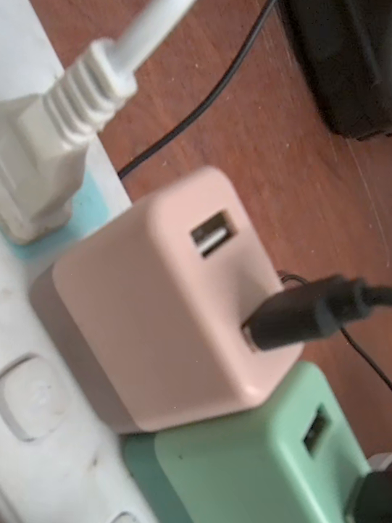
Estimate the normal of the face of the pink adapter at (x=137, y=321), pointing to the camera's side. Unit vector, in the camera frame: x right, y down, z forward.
x=-0.48, y=0.30, z=-0.82
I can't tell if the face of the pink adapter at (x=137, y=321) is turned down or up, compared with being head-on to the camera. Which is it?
Down.
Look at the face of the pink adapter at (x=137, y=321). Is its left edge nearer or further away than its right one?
Further away.
